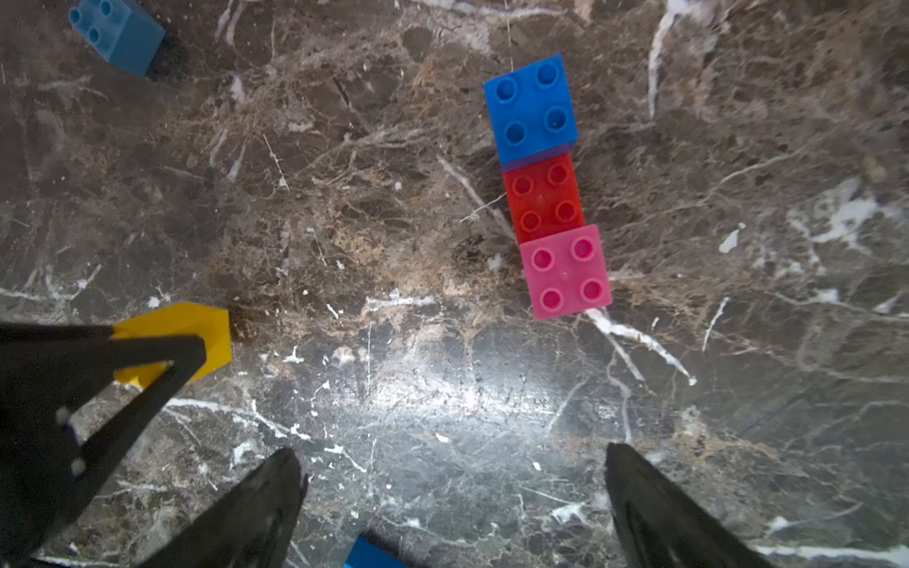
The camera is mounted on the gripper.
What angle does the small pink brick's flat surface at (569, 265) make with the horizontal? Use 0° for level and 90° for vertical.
5 degrees
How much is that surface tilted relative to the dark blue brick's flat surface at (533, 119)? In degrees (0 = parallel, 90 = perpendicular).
4 degrees
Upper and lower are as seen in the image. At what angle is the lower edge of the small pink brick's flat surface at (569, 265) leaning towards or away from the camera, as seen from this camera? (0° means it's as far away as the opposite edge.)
2 degrees away
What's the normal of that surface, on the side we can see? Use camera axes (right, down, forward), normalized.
x=-0.24, y=0.08, z=-0.97
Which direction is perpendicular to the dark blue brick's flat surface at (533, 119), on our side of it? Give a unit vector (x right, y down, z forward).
x=-0.21, y=0.14, z=-0.97
